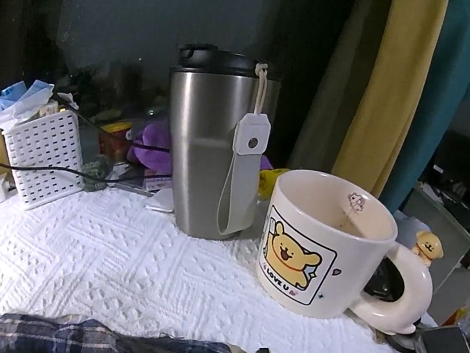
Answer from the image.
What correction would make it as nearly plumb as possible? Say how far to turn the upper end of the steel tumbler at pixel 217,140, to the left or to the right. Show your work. Ends: upper 224,44; lower 212,239
Axis, lower to upper (right, down, forward): (0.08, -0.93, -0.37)
Up: (0.13, -0.91, -0.40)
Result: turn it 3 deg right
